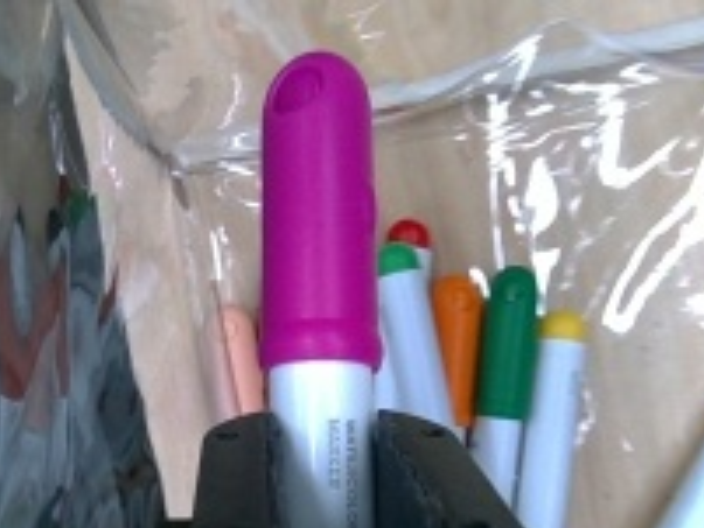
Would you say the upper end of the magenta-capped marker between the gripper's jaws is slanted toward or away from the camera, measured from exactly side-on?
Away
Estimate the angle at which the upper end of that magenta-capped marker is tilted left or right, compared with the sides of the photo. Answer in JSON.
{"direction": "left", "degrees": 1}
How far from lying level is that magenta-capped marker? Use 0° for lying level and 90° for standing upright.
9 degrees
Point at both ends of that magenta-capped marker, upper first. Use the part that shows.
(317,53) and (322,367)
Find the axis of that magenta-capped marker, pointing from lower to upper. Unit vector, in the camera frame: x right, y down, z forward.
[-0.03, -0.94, 0.33]
